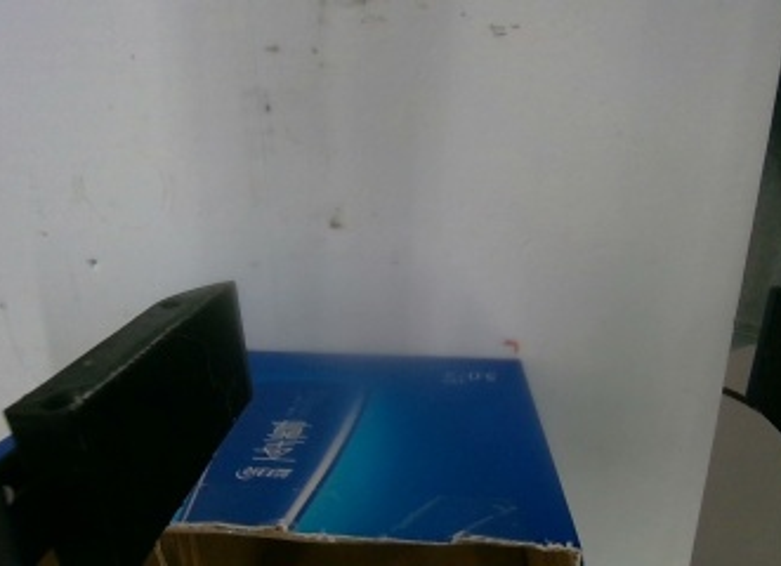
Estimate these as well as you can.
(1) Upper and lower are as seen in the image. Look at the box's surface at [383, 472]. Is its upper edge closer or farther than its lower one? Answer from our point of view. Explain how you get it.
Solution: Normal (right, down, forward): [0.01, -0.96, -0.27]
Result: Farther.
